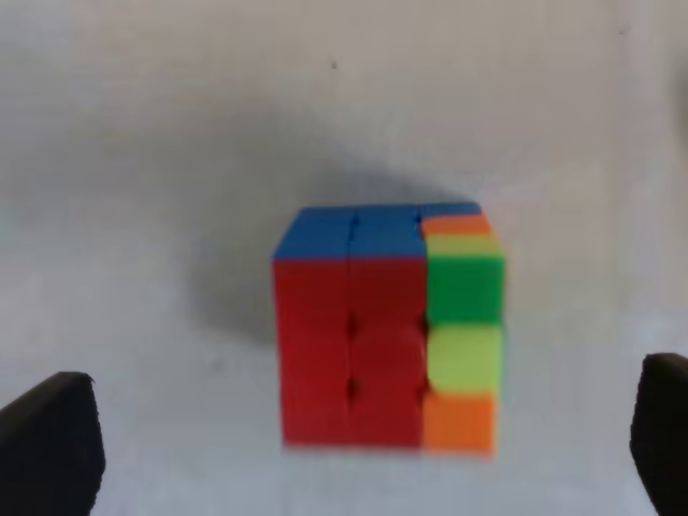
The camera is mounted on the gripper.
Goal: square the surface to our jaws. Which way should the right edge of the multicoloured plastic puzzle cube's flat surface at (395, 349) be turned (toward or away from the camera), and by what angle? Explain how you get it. Normal (right, down, forward): (-0.07, 0.36, -0.93)
Line between the fingertips: (1.00, -0.03, 0.00)
Result: Turn it away from the camera by 4 degrees
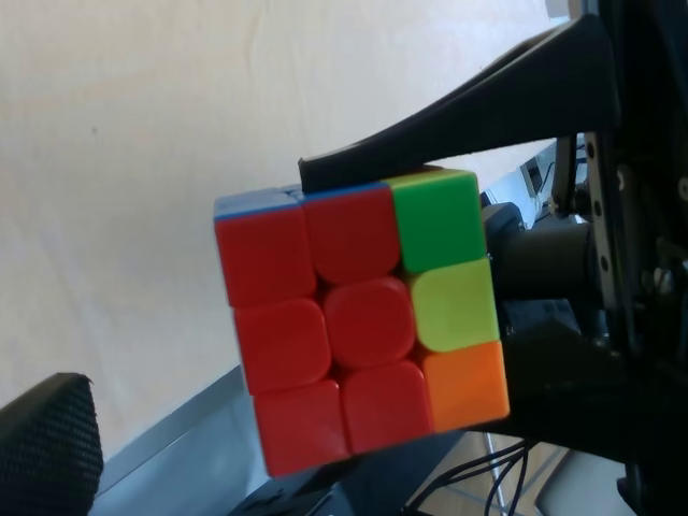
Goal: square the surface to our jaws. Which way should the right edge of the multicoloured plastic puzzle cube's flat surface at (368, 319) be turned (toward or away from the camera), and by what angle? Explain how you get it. Normal (right, down, forward): (0.12, 0.15, -0.98)
Line between the fingertips: (1.00, -0.03, 0.00)
Result: Turn it toward the camera by 7 degrees
